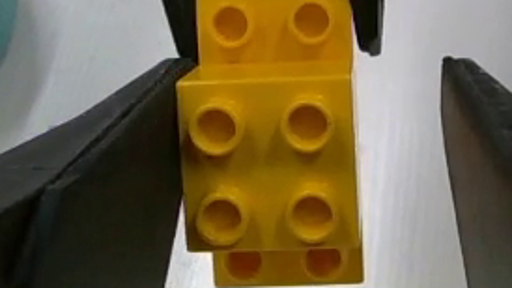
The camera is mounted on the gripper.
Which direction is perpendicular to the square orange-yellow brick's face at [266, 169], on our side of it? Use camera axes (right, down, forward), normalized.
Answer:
x=-0.17, y=0.27, z=-0.95
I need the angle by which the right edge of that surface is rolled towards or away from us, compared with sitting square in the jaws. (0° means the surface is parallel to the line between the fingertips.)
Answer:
3° towards.
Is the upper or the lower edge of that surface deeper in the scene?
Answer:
Lower.
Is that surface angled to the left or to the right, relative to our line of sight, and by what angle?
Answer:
10° left.
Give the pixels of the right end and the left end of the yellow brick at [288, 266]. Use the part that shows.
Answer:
[362, 264] and [213, 269]
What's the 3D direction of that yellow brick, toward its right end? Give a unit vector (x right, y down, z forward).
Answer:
x=0.99, y=-0.03, z=-0.14
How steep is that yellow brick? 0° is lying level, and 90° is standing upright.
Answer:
1°.
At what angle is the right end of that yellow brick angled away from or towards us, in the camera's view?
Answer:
6° towards.
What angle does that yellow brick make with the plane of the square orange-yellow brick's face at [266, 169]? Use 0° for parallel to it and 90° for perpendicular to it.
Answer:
3°.
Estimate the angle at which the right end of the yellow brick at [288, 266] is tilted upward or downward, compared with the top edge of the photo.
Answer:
2° up.
